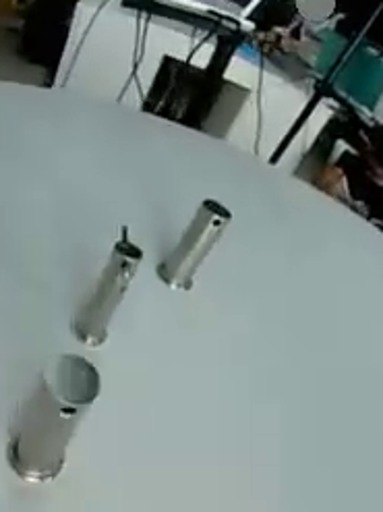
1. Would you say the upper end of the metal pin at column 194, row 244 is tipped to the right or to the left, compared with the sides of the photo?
to the right
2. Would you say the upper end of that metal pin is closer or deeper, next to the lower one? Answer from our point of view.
closer
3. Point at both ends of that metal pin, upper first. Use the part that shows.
column 220, row 204 and column 168, row 285
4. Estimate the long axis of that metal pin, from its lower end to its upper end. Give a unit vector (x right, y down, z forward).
[0.47, -0.73, -0.49]
